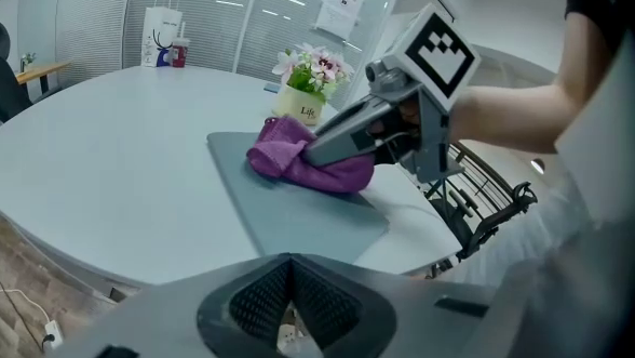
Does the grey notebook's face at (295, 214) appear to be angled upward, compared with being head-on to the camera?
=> Yep.
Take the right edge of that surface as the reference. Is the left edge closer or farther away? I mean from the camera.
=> Closer.
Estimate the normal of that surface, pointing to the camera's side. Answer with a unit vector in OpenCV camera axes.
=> (0.40, -0.74, -0.55)
